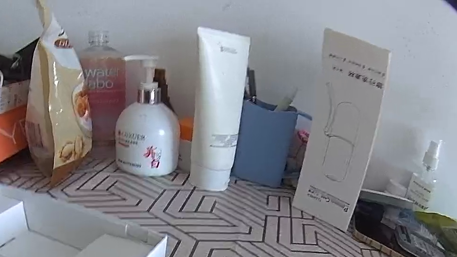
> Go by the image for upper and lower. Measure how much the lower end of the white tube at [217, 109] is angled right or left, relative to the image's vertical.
5° left.
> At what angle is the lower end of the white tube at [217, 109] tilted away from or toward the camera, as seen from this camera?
7° away.
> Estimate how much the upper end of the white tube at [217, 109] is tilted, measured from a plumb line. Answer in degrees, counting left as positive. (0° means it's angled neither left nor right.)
1
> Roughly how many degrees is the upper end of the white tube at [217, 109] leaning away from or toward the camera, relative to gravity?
3° away.
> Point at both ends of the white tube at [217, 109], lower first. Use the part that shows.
[208, 190] and [223, 30]
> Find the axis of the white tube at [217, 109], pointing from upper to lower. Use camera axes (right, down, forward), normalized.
x=-0.15, y=0.97, z=0.17
